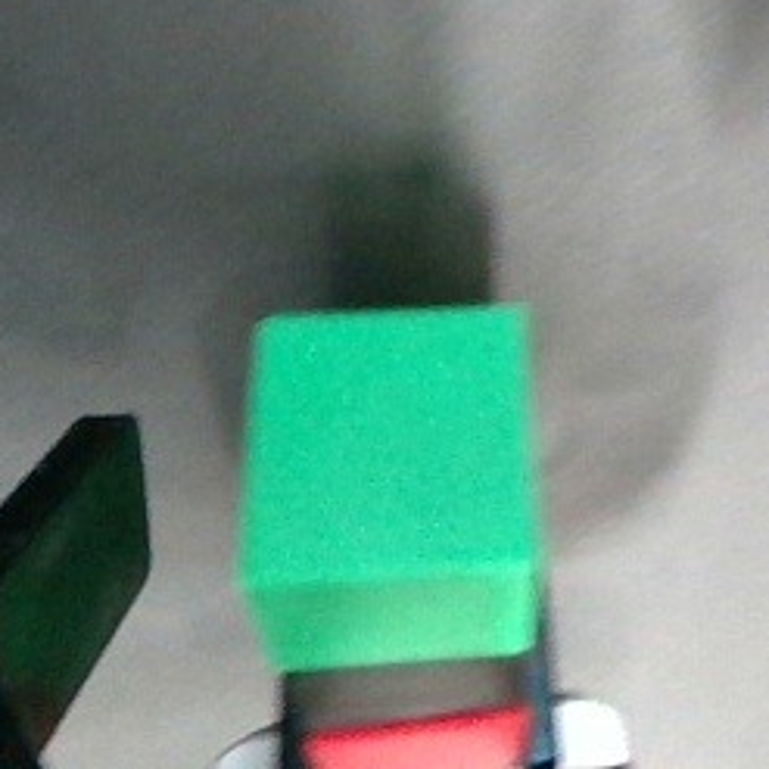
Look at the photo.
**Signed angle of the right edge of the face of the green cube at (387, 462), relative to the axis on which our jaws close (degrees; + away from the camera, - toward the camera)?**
5

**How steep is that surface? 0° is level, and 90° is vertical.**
85°

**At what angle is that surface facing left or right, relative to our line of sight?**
3° left

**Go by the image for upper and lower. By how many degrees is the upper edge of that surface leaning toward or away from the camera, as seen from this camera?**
25° away from the camera

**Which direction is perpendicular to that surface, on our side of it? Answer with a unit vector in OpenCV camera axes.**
[-0.05, -0.48, -0.88]

